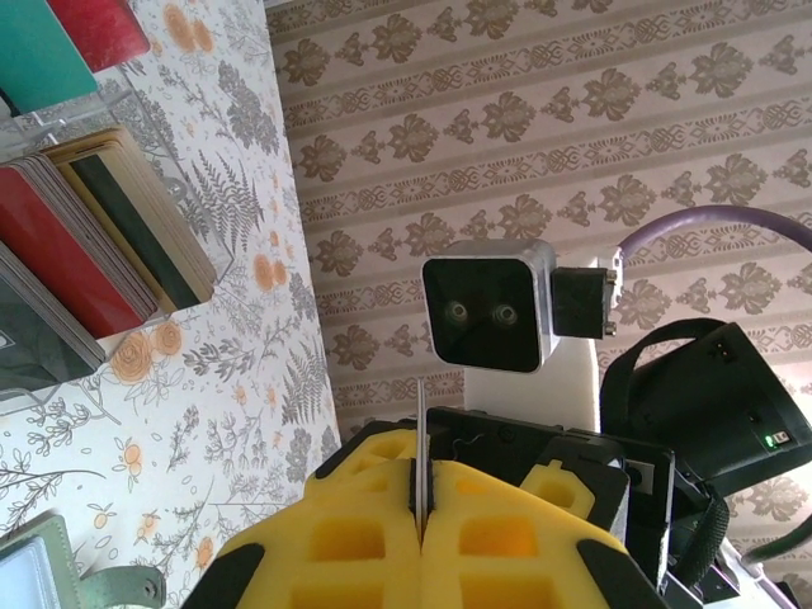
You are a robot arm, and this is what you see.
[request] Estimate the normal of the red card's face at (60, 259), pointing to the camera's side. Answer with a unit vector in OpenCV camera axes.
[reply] (0.24, 0.59, -0.77)
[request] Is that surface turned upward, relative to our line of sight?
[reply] no
